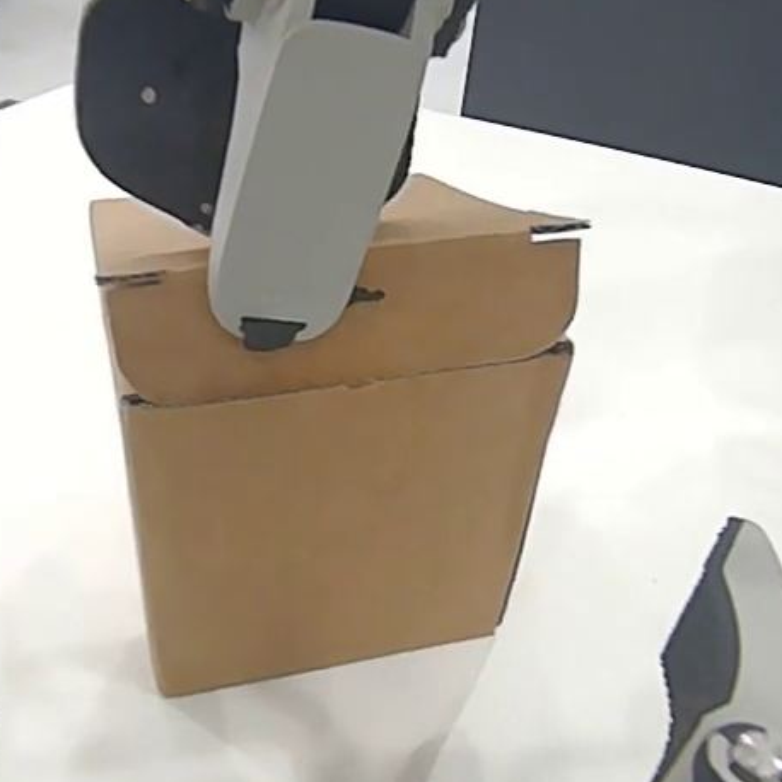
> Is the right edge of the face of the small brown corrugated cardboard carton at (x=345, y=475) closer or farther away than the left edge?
farther away
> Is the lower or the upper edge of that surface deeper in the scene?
lower
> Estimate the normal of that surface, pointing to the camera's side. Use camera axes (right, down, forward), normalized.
[0.30, 0.51, -0.81]
